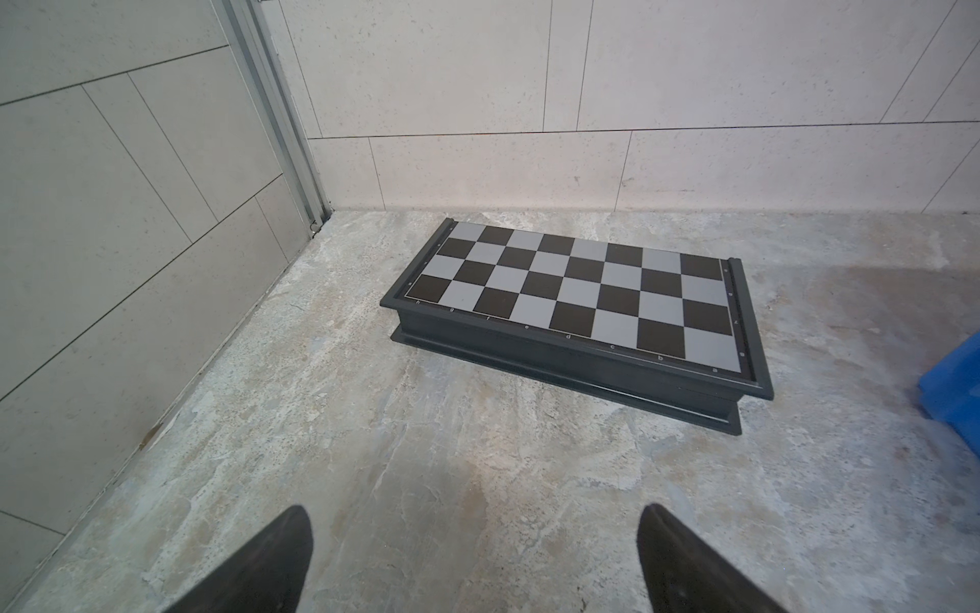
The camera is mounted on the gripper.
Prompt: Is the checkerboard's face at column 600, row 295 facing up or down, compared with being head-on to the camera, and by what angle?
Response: 50 degrees up

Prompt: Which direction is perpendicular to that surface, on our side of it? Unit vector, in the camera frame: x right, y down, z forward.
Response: [-0.06, -0.74, -0.68]

